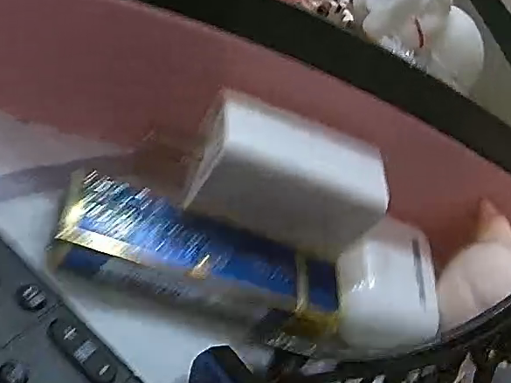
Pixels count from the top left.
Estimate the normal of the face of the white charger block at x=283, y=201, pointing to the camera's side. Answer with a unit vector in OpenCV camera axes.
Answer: (0.07, 0.69, -0.72)
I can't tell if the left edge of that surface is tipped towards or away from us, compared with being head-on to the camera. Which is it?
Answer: Towards.
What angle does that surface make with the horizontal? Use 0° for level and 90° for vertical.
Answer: 84°.
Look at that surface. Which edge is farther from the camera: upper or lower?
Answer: Lower.
